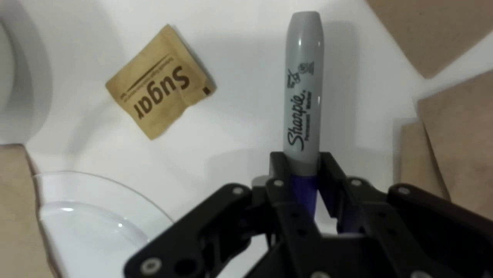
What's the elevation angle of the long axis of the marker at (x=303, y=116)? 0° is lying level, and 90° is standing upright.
8 degrees

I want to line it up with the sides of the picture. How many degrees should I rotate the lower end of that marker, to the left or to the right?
Turn it right by 1 degree

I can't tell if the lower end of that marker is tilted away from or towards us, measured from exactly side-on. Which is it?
Away

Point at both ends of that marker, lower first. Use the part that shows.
(x=301, y=215) and (x=305, y=11)

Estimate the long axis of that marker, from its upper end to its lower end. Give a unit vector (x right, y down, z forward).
x=0.02, y=0.98, z=0.21

